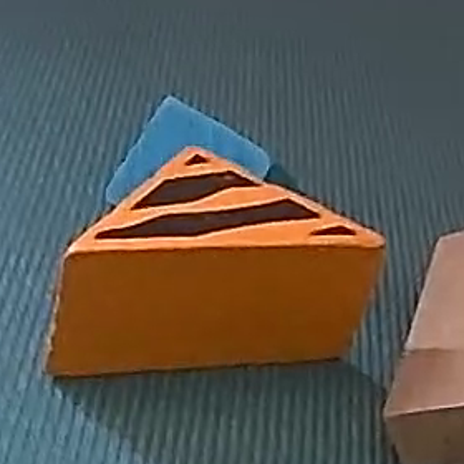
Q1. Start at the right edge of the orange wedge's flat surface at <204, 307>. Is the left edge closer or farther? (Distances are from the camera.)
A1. closer

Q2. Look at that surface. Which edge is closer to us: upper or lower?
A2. the upper edge

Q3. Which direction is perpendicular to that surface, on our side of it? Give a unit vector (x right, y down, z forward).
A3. (0.30, 0.60, -0.74)

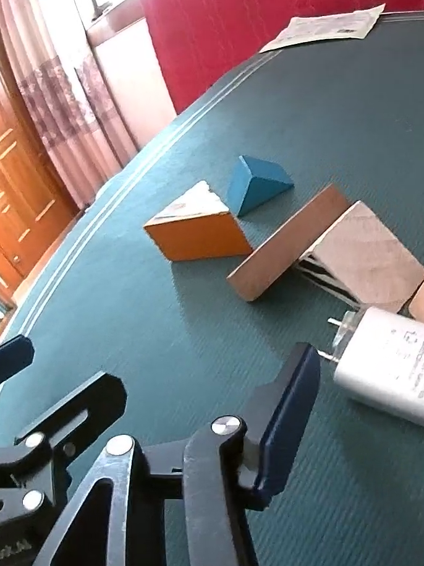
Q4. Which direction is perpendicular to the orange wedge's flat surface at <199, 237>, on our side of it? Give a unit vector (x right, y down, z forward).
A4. (-0.33, 0.79, -0.51)

